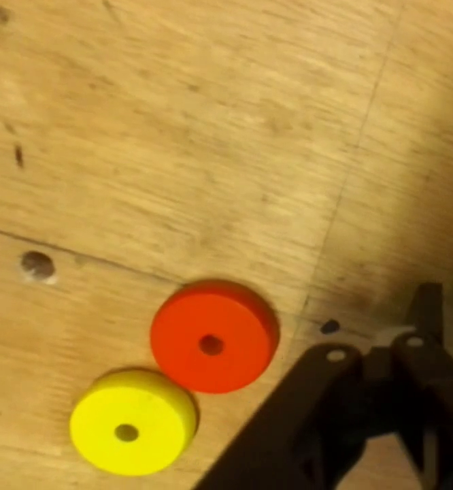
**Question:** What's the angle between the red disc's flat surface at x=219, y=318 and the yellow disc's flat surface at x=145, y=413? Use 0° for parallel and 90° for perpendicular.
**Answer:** 1°

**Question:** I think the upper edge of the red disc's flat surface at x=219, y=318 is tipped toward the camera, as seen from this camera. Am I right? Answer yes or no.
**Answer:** yes

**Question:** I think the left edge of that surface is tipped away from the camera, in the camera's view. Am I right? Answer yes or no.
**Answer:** yes

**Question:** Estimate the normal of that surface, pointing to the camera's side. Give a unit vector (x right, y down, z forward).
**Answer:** [-0.29, 0.29, -0.91]

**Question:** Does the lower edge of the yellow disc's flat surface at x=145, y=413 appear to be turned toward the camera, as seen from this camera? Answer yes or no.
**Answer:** no

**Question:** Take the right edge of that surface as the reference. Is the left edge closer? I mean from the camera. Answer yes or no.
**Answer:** no

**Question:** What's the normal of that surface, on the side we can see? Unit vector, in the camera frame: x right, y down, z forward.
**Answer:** [-0.28, 0.30, -0.91]

